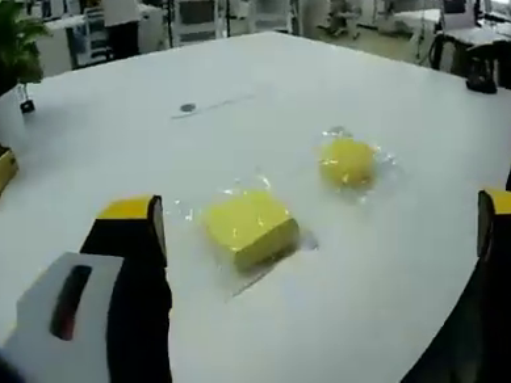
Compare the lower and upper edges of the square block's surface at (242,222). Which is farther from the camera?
Upper.
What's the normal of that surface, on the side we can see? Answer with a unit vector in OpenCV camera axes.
(-0.11, -0.73, -0.68)
